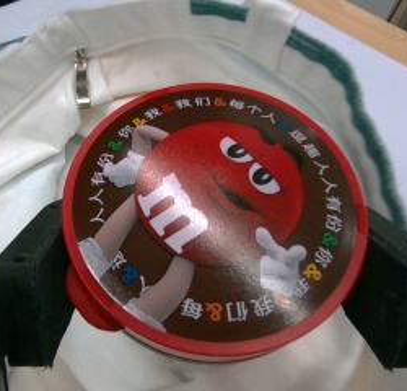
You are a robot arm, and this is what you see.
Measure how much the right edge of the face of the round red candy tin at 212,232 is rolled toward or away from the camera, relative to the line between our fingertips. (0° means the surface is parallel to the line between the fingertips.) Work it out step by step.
Normal (right, down, forward): [0.09, -0.45, -0.89]
Line between the fingertips: [1.00, 0.01, 0.09]
Result: 0 degrees
